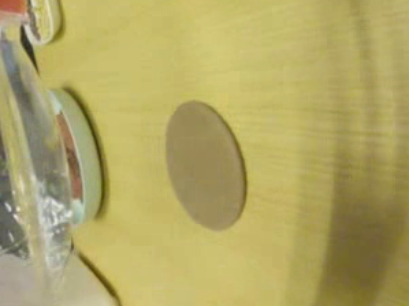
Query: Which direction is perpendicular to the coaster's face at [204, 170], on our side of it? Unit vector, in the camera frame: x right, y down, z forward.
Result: x=-0.82, y=0.19, z=-0.54
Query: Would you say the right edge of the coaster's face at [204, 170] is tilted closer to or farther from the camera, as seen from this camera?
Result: Closer
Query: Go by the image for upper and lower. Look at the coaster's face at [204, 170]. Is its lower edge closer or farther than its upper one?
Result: Farther
